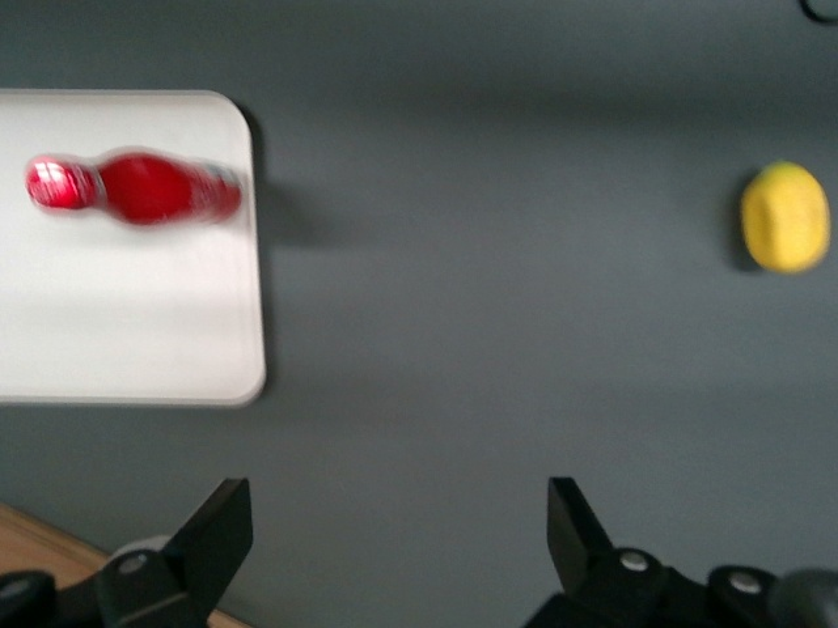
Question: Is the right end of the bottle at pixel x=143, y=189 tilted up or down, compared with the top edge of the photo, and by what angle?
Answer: down by 5°

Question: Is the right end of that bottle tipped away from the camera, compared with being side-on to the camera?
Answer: yes

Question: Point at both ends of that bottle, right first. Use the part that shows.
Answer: x=241, y=198 and x=25, y=179

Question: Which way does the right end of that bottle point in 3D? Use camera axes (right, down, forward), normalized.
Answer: [0.16, -0.18, 0.97]

